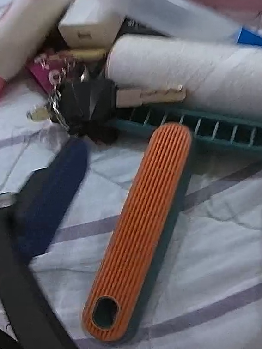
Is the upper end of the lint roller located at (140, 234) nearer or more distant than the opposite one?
more distant
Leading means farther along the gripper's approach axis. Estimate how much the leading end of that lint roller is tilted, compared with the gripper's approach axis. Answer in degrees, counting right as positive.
16
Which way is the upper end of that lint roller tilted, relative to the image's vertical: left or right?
right
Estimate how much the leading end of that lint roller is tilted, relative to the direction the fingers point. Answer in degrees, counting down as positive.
-28
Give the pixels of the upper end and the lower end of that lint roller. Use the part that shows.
(180, 124) and (100, 340)
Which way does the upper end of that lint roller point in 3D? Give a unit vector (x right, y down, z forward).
x=0.37, y=-0.86, z=0.35
